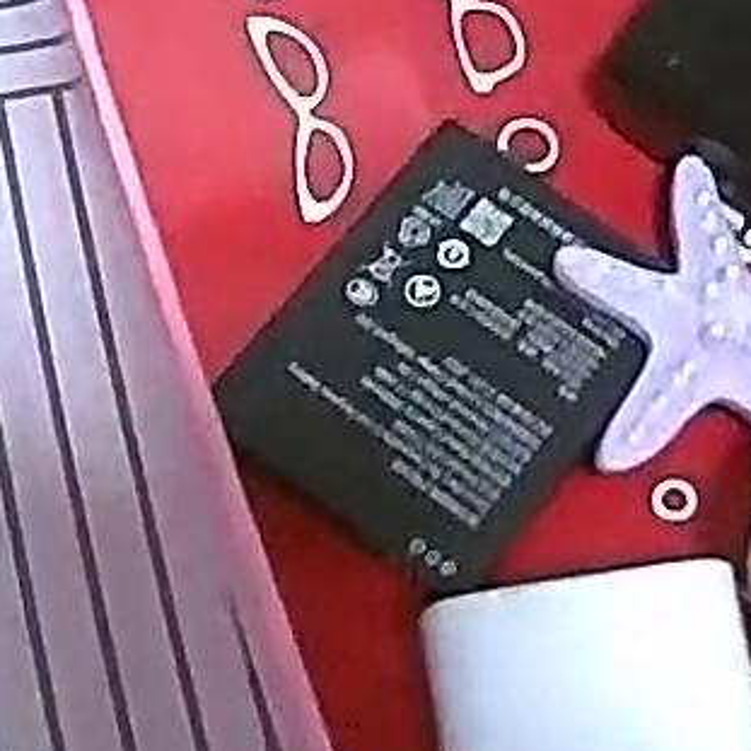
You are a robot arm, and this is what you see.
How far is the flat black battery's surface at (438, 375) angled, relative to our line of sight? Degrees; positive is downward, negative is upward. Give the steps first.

Normal (right, down, forward): x=-0.03, y=-0.39, z=-0.92
Result: -23

